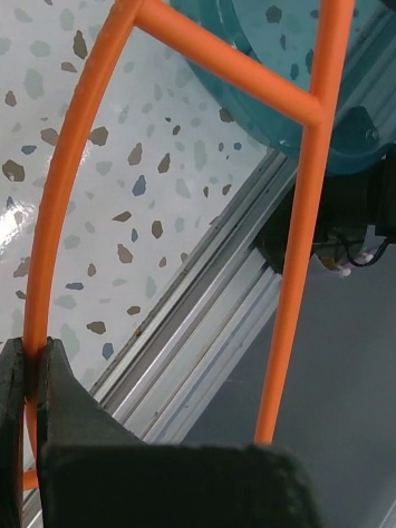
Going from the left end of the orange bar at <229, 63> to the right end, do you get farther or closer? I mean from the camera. farther
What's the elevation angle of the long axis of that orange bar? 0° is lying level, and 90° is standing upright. 8 degrees
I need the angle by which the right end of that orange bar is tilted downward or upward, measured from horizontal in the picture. down by 32 degrees
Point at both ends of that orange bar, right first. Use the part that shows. <320, 119> and <140, 9>
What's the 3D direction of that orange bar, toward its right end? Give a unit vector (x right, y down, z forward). x=0.76, y=0.33, z=0.55
